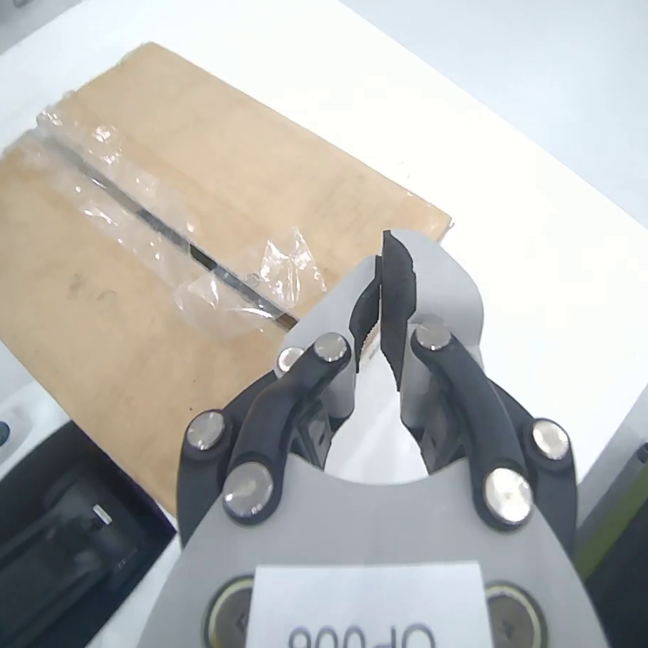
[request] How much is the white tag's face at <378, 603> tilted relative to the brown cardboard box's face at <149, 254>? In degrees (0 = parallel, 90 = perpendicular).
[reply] 36°
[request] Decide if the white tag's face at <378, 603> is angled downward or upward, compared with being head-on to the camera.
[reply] upward
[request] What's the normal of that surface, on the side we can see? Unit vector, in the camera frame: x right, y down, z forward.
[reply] [-0.11, -0.70, -0.70]
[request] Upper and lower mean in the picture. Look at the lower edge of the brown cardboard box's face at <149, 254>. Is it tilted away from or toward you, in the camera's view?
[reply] toward me
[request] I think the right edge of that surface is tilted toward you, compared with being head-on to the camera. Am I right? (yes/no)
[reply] yes
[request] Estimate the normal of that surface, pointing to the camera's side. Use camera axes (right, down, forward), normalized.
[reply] [-0.16, -0.15, -0.98]
